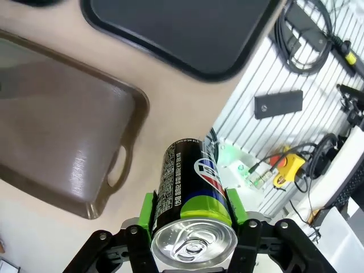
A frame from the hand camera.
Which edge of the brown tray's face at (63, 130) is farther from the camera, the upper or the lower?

lower

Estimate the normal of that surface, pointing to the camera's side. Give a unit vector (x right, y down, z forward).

x=0.14, y=0.44, z=-0.89

